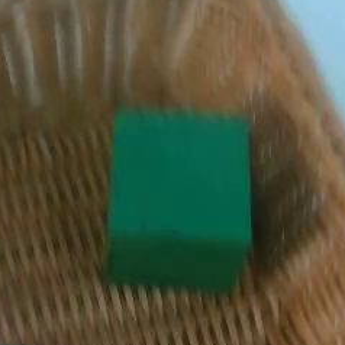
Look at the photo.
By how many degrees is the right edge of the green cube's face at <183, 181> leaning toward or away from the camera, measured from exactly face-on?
away by 6 deg
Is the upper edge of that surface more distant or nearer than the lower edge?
more distant
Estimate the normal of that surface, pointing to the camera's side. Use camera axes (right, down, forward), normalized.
(0.09, -0.46, -0.88)
